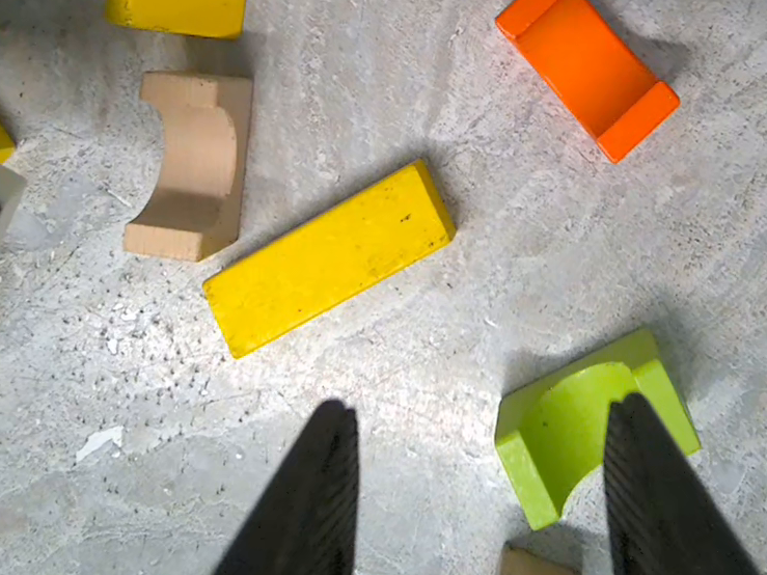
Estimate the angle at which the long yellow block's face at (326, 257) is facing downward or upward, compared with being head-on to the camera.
downward by 15°
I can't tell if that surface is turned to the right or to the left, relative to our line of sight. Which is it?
to the left
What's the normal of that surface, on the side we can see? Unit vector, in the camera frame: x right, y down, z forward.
[-0.16, 0.29, -0.94]
